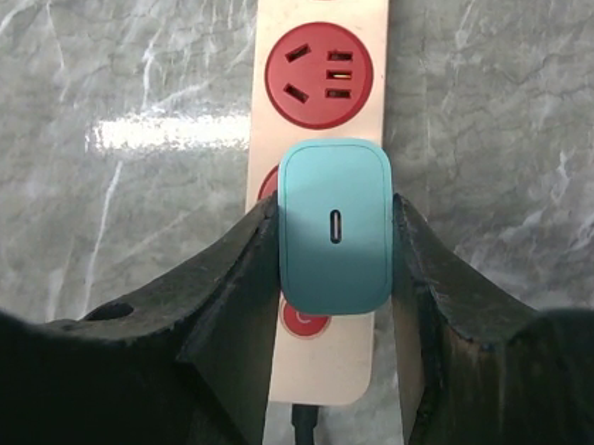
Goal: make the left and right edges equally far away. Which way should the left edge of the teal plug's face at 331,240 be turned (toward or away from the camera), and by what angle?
turn it 1° toward the camera
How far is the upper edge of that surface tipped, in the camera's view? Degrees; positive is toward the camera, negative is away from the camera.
11
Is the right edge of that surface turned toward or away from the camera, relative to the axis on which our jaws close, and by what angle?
3° away from the camera
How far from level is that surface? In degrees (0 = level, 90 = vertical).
6°
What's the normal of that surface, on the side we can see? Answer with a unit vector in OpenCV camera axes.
[-0.07, 0.16, -0.98]
